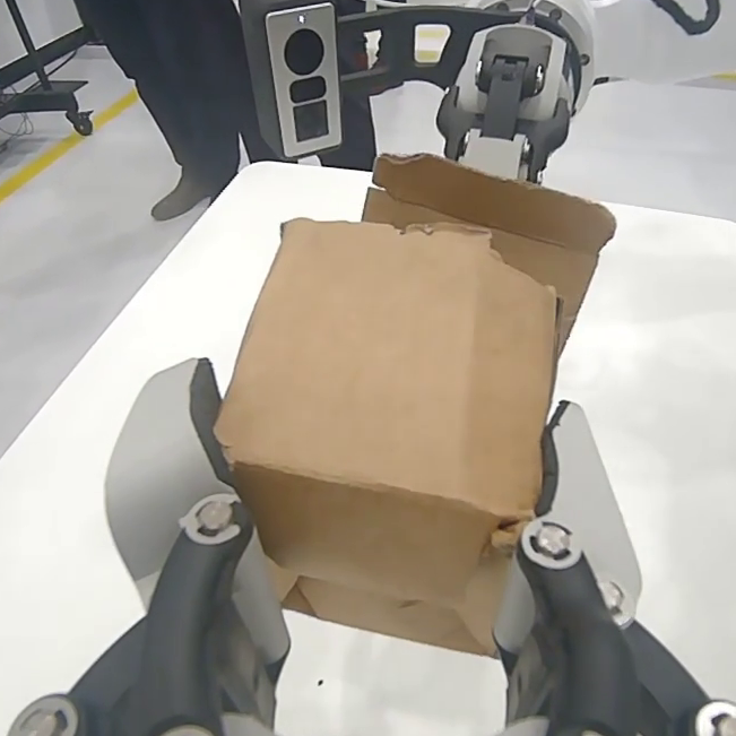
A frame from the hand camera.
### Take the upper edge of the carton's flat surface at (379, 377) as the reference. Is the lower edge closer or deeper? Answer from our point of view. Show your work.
Normal (right, down, forward): (-0.04, -0.48, -0.88)
Result: Closer

